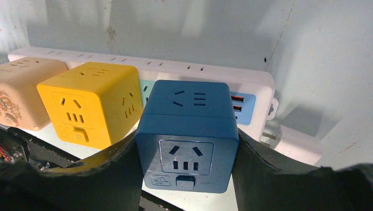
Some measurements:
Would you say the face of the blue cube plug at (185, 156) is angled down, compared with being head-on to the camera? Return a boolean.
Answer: True
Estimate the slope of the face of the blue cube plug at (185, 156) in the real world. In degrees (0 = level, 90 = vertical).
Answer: 13°.
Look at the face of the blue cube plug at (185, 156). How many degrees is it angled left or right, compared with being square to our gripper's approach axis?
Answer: Left by 3°.
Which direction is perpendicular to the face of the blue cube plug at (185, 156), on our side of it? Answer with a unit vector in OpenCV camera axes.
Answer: x=-0.06, y=0.58, z=-0.81
